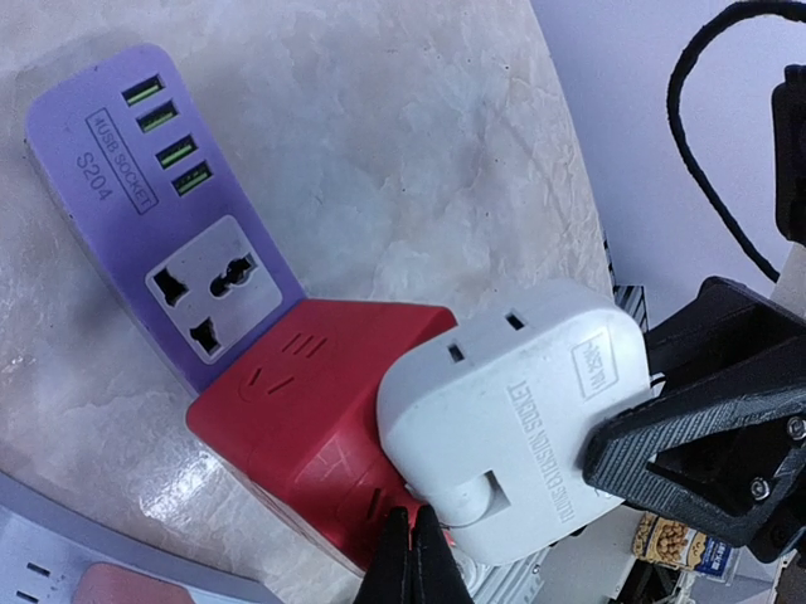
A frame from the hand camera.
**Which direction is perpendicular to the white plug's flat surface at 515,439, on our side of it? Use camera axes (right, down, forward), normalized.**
x=0.11, y=0.37, z=-0.92

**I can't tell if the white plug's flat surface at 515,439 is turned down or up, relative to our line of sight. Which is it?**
down

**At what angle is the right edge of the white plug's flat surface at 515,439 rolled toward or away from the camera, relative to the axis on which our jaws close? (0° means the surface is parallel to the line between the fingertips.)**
6 degrees away

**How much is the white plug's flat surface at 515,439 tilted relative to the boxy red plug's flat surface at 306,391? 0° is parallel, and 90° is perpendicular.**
85 degrees

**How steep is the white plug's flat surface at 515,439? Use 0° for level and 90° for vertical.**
40 degrees

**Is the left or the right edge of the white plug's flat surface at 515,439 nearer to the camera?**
left

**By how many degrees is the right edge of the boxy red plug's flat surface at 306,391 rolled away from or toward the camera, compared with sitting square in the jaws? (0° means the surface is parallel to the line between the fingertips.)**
21 degrees toward

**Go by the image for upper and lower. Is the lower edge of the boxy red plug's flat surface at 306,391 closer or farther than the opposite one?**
closer

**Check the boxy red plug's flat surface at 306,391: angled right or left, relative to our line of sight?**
left

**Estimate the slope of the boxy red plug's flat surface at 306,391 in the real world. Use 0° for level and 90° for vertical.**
89 degrees

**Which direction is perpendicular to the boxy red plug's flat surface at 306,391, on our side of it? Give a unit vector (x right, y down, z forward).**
x=-0.39, y=-0.80, z=-0.46

